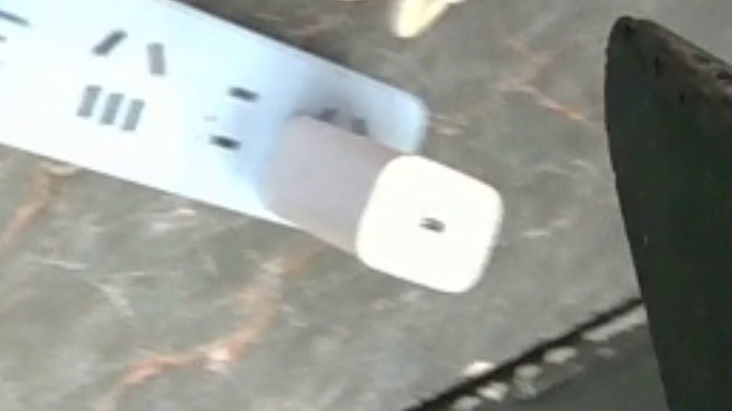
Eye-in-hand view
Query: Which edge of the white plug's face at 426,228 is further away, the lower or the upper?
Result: lower
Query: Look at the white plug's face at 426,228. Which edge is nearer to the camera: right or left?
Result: left
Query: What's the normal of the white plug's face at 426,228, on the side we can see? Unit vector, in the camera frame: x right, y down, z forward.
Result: x=0.64, y=0.32, z=-0.70
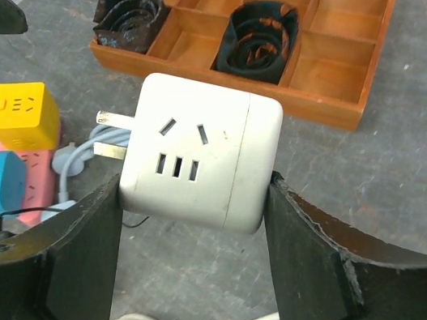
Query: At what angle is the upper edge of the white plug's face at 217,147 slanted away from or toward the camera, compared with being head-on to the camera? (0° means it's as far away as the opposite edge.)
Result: 4 degrees away
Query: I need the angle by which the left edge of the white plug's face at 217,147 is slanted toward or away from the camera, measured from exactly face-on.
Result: 5 degrees toward
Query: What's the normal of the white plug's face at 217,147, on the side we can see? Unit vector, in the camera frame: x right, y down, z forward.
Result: x=0.08, y=-0.04, z=-1.00
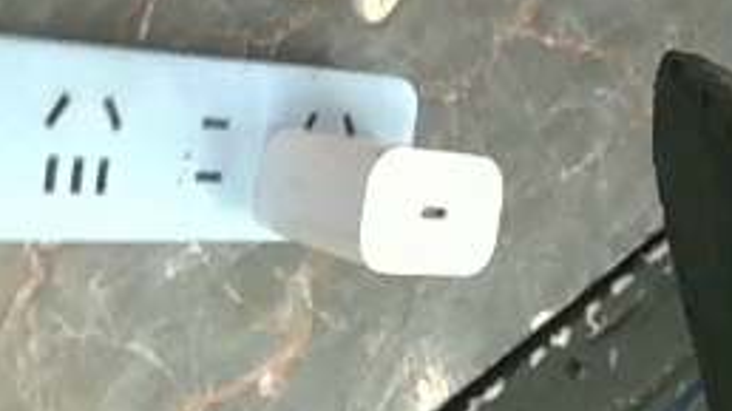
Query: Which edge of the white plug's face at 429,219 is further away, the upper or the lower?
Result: lower
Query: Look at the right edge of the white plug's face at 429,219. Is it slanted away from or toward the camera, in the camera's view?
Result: away
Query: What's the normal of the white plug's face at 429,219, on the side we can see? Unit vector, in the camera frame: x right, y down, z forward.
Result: x=0.64, y=0.20, z=-0.75
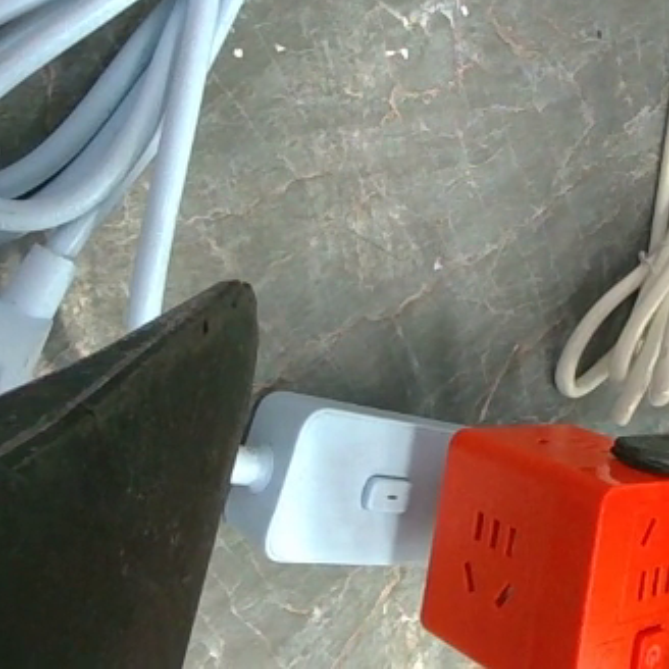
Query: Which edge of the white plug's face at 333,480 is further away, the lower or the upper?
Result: lower
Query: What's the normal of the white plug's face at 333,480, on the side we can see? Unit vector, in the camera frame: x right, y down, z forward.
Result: x=0.57, y=0.18, z=-0.80
